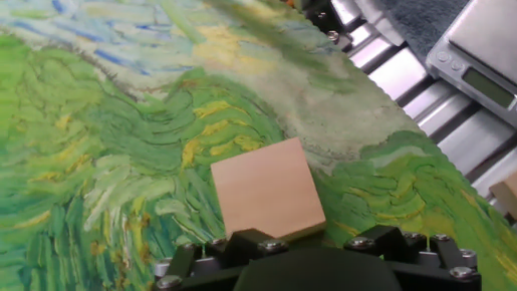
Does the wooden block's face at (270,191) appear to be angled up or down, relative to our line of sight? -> Up
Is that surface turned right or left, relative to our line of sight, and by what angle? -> Left by 6°
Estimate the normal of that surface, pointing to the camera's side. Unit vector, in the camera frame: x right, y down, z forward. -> (-0.13, -0.27, -0.95)
